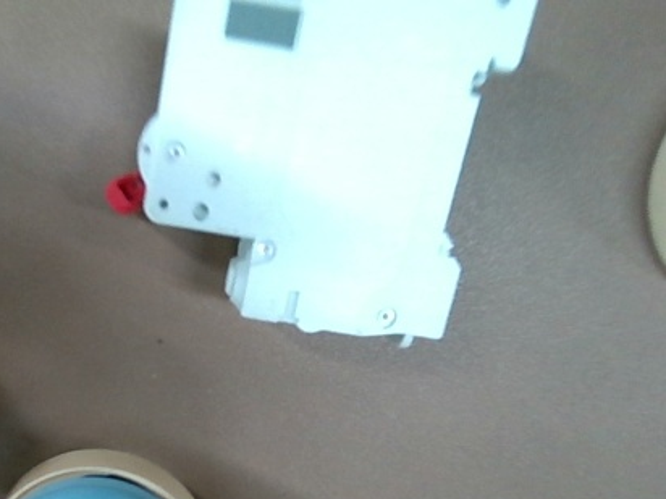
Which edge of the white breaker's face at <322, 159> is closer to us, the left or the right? left
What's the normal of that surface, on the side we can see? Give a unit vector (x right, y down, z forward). [0.22, 0.05, -0.98]
